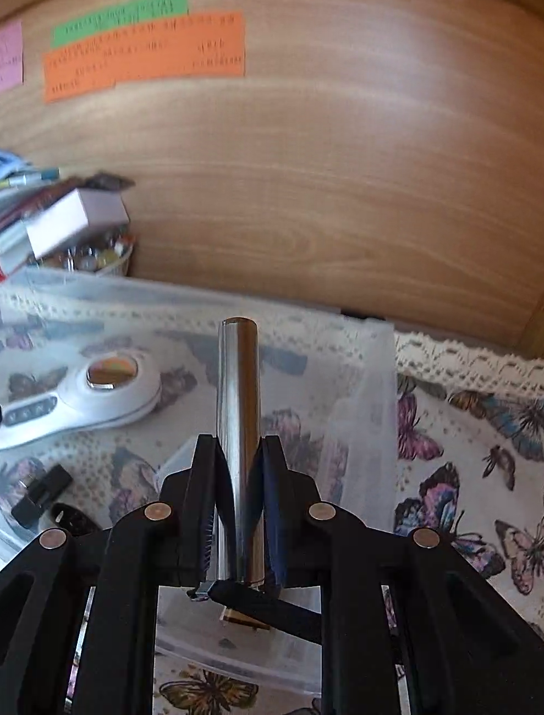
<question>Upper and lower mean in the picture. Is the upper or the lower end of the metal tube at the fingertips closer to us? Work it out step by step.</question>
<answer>Ends: upper (235, 317); lower (244, 585)
Axis, lower to upper (right, down, forward): (-0.08, -0.90, 0.44)
Result: lower</answer>
